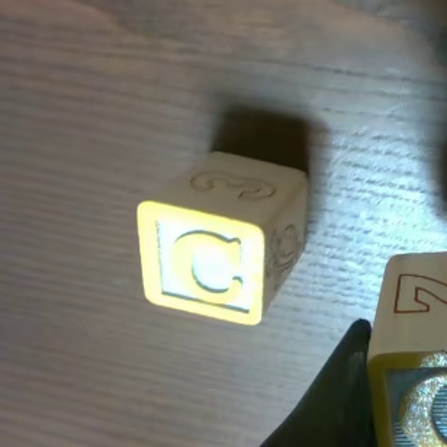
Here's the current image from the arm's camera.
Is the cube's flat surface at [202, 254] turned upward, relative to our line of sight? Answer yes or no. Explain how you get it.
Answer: Normal (right, down, forward): [-0.45, 0.48, -0.75]
Result: No
